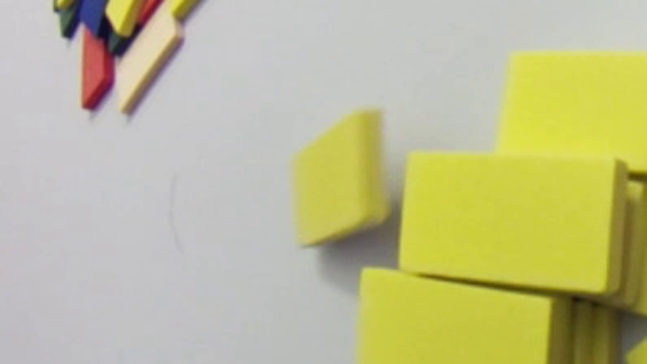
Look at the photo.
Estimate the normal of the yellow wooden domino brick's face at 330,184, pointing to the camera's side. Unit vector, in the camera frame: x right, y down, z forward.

[-0.87, -0.01, -0.49]

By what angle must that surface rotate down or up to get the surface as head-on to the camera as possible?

turn it down by 1°

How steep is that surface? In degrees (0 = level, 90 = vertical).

16°

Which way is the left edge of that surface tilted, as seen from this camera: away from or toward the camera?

away

